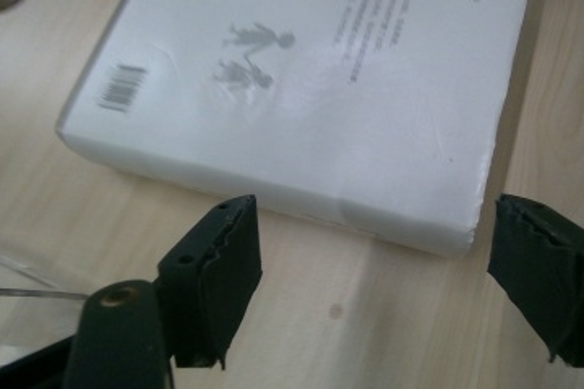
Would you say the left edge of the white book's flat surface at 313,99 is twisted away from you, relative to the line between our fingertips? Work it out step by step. Normal (right, down, forward): (-0.29, -0.24, -0.92)
Line between the fingertips: (0.99, 0.00, -0.14)
Result: Yep
